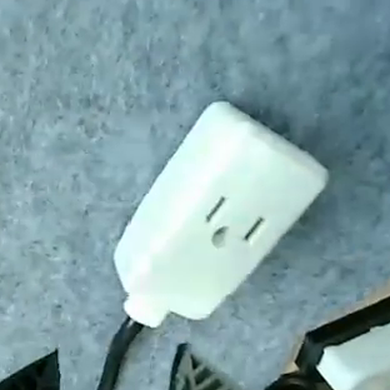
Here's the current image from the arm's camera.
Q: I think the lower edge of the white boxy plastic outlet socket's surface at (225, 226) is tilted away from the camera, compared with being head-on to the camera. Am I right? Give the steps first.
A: Normal (right, down, forward): x=0.26, y=0.44, z=-0.86
Result: Yes.
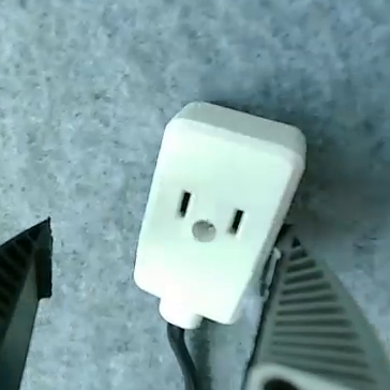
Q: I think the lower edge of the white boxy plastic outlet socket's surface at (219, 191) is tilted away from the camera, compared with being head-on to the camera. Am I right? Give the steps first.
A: Normal (right, down, forward): x=-0.17, y=0.41, z=-0.90
Result: Yes.
